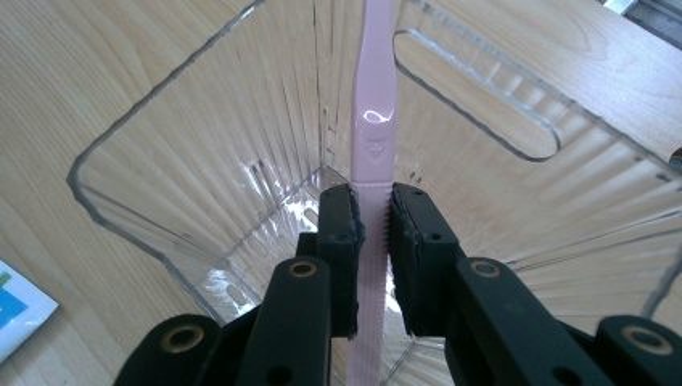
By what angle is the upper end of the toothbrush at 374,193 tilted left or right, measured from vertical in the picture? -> Right by 1 deg
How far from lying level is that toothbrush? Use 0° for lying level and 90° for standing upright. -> 32 deg
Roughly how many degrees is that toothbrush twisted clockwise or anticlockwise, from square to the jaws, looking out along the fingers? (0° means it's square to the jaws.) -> 0 deg
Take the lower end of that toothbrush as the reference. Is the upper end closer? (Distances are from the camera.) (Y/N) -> Y
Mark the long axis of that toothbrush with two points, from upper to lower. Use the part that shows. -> 377,0 and 369,385
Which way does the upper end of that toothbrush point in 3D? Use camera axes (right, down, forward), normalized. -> (0.00, -0.98, -0.18)
